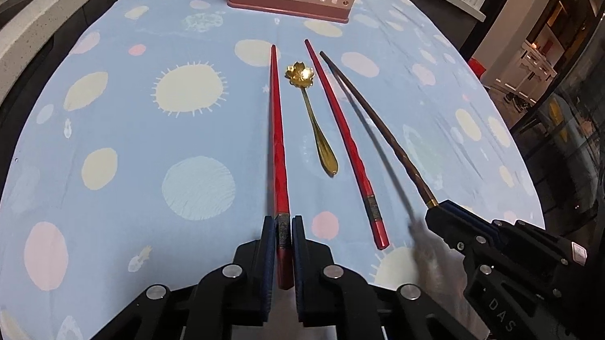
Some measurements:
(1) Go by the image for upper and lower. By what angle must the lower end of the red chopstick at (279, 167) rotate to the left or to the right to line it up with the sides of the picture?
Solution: turn it left by 3°
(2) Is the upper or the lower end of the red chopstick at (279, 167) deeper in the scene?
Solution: upper
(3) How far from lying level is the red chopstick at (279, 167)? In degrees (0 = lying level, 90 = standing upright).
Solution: 10°
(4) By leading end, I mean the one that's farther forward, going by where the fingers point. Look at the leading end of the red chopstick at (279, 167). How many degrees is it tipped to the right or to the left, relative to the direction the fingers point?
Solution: left by 3°
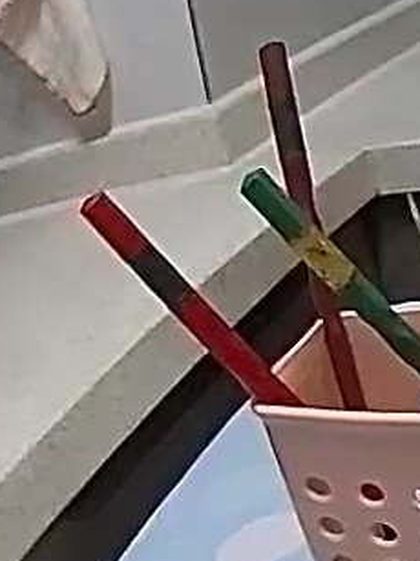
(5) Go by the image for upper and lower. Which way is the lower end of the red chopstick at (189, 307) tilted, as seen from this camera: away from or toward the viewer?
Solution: away
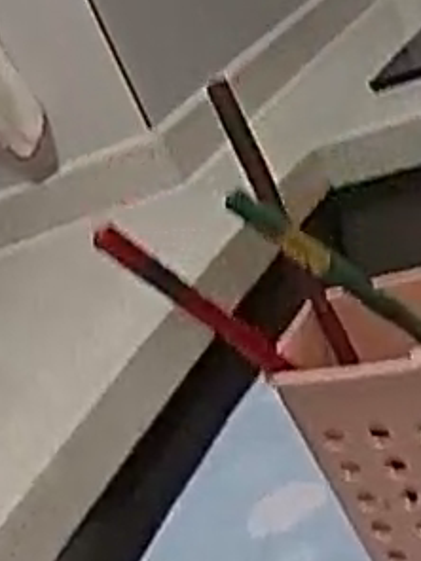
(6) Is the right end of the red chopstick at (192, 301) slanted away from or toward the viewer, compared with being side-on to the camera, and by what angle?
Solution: away by 19°
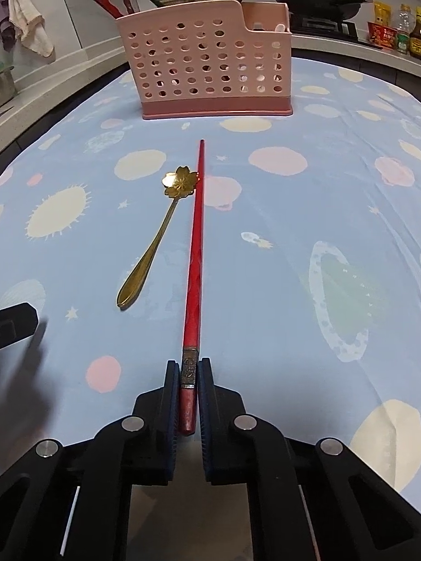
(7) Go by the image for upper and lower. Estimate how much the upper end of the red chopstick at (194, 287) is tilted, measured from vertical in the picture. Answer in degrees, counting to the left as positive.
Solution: -3
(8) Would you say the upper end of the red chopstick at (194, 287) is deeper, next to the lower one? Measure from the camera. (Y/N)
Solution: Y
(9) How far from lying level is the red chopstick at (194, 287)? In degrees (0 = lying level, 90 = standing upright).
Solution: 1°
